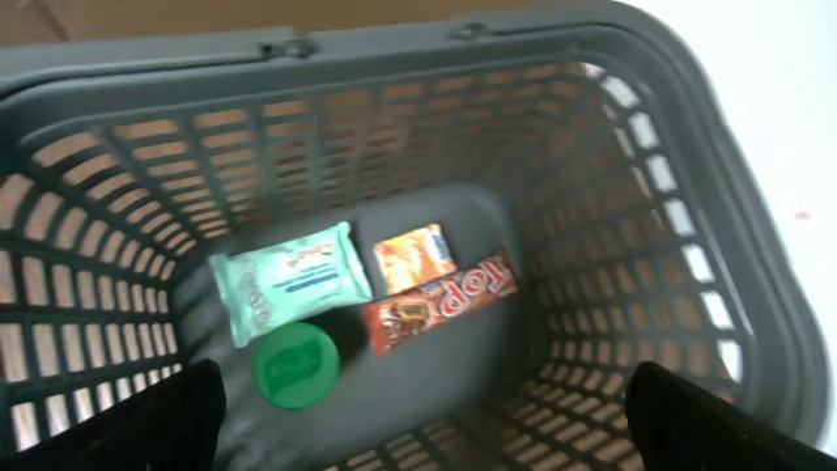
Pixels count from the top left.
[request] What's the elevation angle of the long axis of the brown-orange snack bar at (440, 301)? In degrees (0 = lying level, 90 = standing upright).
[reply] 2 degrees.
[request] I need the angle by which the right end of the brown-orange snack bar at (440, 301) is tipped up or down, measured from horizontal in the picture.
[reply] 23 degrees up.
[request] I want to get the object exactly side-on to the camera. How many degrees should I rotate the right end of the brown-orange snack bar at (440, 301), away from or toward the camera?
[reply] Turn it 20 degrees toward the camera.
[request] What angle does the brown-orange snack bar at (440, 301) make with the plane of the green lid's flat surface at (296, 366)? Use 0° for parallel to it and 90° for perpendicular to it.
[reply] 1 degree.
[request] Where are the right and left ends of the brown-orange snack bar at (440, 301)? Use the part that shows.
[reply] (513, 269) and (366, 333)
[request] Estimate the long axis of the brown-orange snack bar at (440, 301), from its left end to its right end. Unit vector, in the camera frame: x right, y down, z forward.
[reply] [0.89, -0.32, 0.34]
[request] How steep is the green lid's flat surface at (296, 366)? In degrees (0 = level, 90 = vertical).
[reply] 3 degrees.
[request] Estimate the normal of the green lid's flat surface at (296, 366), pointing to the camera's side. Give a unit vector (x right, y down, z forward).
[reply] [0.28, -0.24, -0.93]
